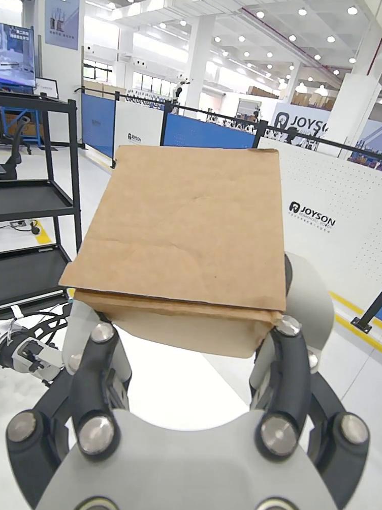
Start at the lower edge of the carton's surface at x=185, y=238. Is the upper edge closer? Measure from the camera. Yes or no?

no

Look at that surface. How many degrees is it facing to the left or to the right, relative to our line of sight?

6 deg to the left

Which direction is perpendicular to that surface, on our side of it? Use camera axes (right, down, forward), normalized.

(-0.08, -0.44, -0.89)

